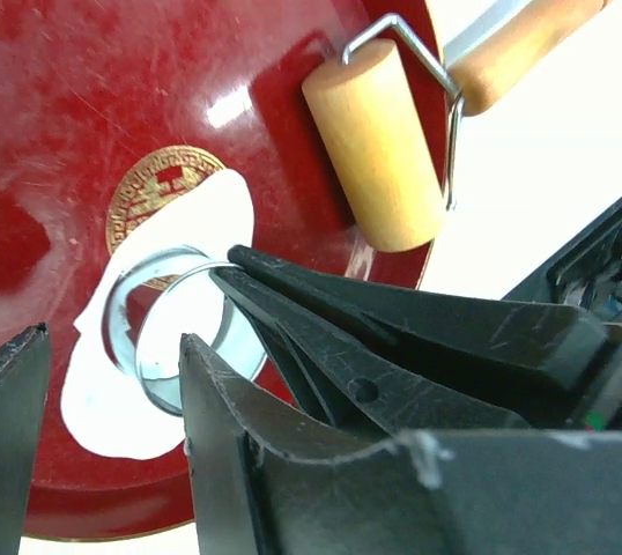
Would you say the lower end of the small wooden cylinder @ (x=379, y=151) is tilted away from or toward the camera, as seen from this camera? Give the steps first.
Ends: lower (x=410, y=249); upper (x=347, y=52)
Axis, upper to lower (right, down, forward): [0.32, 0.77, 0.55]
Result: away

